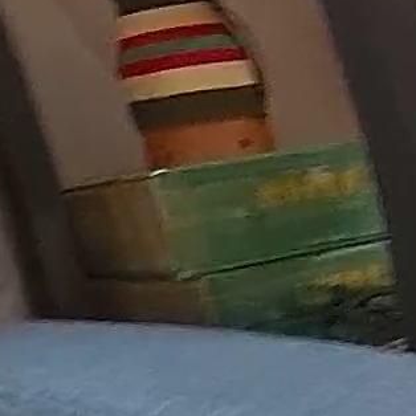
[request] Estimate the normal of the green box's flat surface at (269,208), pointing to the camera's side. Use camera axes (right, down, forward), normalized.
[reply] x=0.49, y=-0.13, z=-0.86
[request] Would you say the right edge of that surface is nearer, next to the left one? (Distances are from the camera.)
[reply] No
